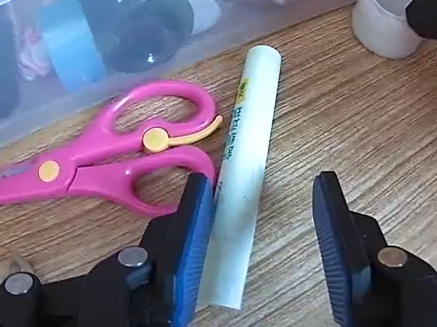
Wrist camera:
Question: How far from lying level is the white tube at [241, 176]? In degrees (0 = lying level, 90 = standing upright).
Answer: 1 degree.

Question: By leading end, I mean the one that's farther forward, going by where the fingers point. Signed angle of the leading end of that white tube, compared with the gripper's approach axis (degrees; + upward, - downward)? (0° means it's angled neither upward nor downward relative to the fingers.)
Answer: 39

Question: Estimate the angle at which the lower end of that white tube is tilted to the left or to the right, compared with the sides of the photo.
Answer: 10 degrees to the left.

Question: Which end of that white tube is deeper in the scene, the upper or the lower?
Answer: The upper end.

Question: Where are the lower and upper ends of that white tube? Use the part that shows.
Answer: [218, 306] and [265, 46]

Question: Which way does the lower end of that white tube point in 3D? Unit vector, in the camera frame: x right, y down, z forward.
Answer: (-0.20, 0.90, -0.38)

